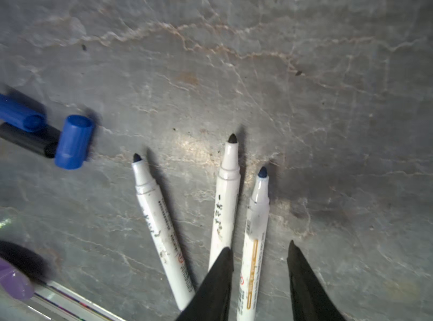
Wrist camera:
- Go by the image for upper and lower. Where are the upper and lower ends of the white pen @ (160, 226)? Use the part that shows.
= (134, 154) and (189, 304)
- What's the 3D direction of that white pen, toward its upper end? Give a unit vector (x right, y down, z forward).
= (-0.24, -0.94, -0.26)
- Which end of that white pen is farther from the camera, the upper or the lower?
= lower
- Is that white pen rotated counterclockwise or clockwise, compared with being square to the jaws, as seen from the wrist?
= counterclockwise
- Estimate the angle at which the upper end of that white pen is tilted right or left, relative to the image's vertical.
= left by 20 degrees
